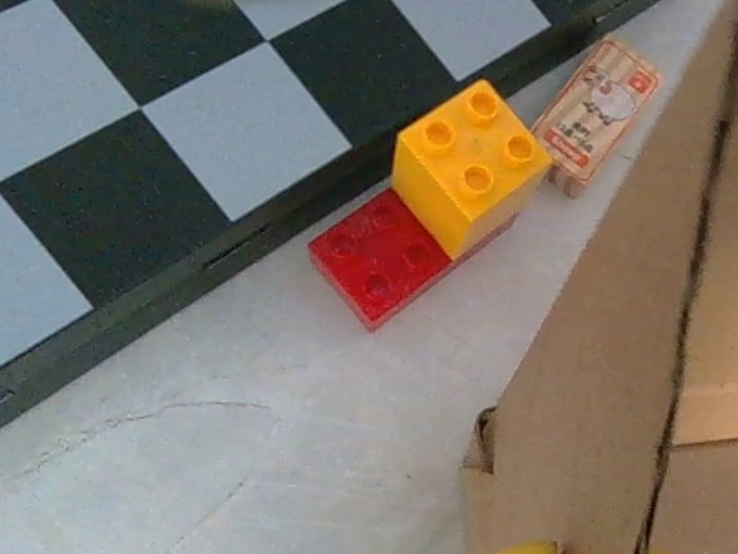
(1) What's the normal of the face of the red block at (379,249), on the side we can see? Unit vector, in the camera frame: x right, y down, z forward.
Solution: [0.02, -0.12, -0.99]
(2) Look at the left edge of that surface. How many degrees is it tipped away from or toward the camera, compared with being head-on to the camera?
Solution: 2° toward
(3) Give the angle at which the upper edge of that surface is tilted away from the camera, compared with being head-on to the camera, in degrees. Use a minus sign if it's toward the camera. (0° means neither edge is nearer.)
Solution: 9
